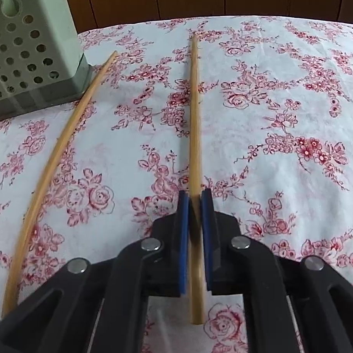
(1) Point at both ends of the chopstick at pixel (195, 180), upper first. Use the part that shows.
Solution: (193, 34) and (196, 324)
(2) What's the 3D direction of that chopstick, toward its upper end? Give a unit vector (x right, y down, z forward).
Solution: [0.04, -0.84, 0.54]
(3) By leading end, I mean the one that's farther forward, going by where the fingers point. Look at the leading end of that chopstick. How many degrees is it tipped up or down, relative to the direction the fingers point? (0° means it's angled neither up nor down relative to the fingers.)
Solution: up by 34 deg
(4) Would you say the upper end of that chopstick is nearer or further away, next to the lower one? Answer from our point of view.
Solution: further away
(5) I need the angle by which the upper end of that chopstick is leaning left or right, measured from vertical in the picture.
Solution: left by 1 deg
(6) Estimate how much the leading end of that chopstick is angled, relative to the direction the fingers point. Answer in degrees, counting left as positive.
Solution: 0
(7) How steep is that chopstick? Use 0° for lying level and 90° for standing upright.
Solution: 1 deg
